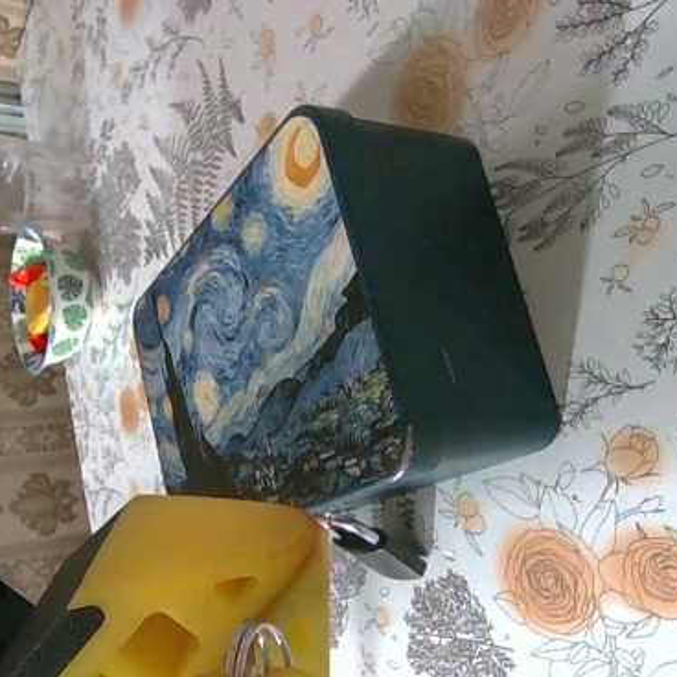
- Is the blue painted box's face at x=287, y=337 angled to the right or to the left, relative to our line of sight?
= Left
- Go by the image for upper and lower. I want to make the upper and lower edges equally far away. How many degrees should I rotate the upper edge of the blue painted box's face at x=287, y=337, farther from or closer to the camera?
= Turn it farther from the camera by 3 deg
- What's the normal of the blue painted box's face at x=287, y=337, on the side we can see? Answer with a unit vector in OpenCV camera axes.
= x=-0.78, y=0.03, z=-0.63
